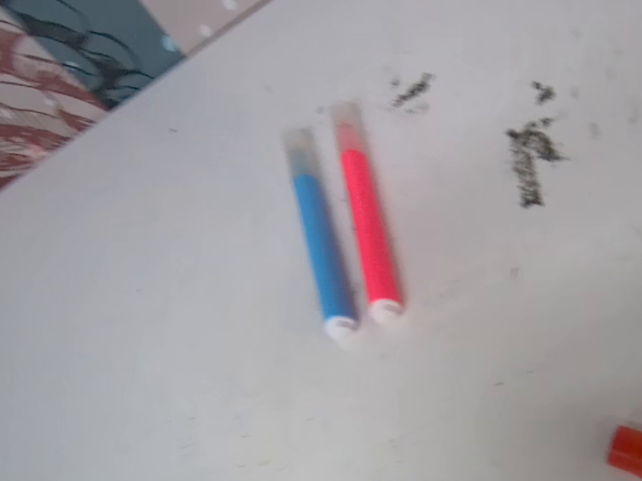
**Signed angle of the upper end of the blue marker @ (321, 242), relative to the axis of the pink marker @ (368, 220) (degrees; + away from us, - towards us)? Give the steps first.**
Ends: upper (294, 130); lower (345, 340)
Axis, lower to upper (right, down, forward): [-0.15, -0.68, 0.71]
Other ends: upper (342, 103); lower (390, 321)
Other axis, lower to upper: [-0.11, -0.73, 0.67]
Result: 3

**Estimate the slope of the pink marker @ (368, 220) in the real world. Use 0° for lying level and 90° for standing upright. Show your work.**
Ends: upper (342, 103); lower (390, 321)
Axis, lower to upper (right, down, forward): [-0.11, -0.73, 0.67]
Up: [-0.55, -0.50, -0.66]
Result: 1 degree

